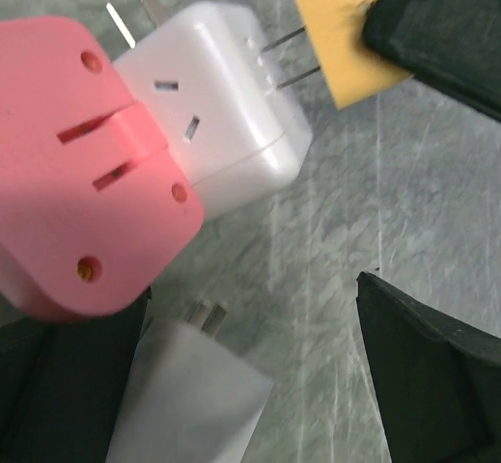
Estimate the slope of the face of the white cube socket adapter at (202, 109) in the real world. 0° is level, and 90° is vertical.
51°
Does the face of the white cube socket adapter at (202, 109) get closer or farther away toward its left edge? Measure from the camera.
Farther away
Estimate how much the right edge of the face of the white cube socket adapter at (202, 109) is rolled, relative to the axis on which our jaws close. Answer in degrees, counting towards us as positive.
2
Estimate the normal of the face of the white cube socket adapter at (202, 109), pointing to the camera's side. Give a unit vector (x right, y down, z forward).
(-0.09, 0.35, -0.93)
